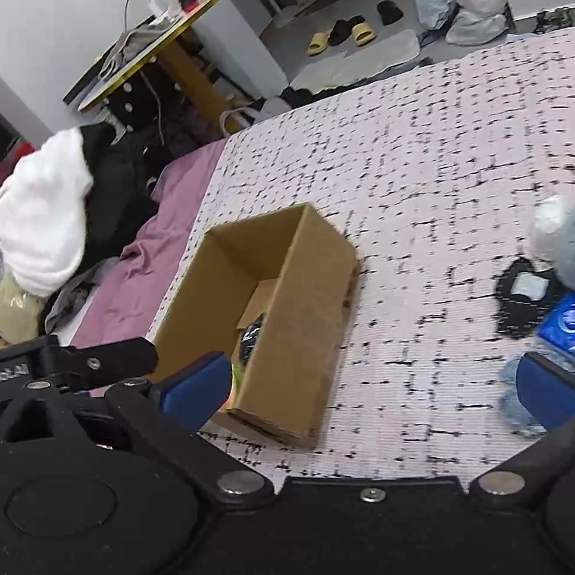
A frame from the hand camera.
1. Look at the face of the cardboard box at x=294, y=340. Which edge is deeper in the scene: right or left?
Right
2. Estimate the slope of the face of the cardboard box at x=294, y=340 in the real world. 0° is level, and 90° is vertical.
85°
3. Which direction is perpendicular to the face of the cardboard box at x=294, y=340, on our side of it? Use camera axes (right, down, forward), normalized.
x=0.70, y=-0.14, z=-0.70
